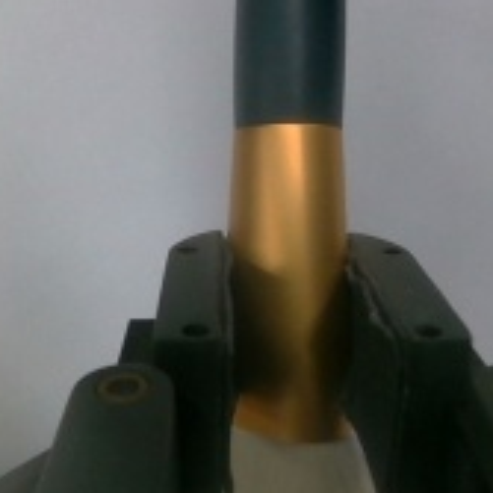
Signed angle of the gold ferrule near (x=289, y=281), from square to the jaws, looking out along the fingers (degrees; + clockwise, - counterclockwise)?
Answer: -2
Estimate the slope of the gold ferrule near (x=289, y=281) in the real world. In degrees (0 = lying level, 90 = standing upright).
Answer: 12°
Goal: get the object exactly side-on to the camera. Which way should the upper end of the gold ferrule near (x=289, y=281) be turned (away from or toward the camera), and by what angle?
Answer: Turn it away from the camera by 4°
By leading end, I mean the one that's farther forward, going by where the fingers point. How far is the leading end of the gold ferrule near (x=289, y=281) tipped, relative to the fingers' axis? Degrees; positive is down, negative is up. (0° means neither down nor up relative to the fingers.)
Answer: -73
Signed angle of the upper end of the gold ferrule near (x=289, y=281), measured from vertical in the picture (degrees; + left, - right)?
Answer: 1
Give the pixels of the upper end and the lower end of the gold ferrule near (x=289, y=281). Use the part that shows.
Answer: (x=286, y=126) and (x=293, y=441)
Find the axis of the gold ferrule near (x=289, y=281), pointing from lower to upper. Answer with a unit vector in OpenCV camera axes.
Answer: (-0.02, -1.00, -0.01)
